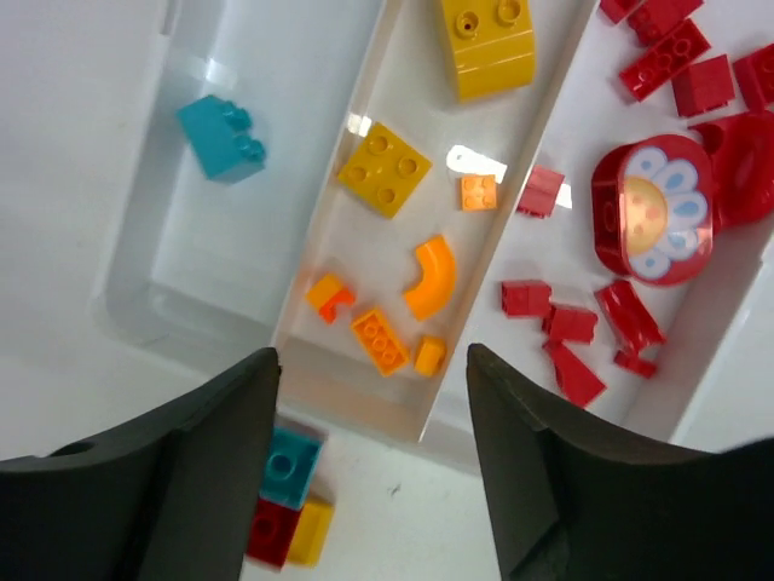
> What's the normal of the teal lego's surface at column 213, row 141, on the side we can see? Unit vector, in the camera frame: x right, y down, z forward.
(-0.03, 0.18, -0.98)
